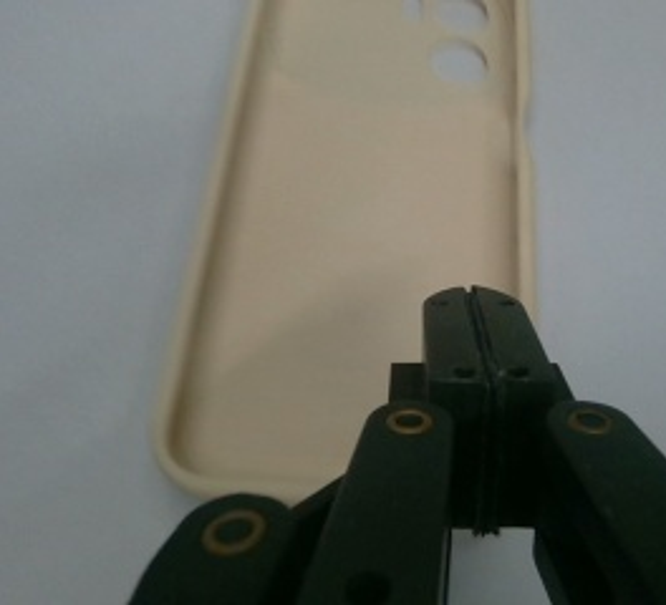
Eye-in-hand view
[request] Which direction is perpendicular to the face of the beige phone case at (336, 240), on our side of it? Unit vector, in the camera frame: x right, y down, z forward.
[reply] [-0.02, -0.38, -0.93]
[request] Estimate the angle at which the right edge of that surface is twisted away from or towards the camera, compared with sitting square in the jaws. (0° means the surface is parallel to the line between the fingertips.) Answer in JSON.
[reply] {"direction": "away", "degrees": 6}
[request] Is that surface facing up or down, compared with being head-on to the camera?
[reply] up
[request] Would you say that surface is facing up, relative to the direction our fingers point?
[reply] yes
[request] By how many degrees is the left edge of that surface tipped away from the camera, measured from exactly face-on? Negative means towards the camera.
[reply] 1
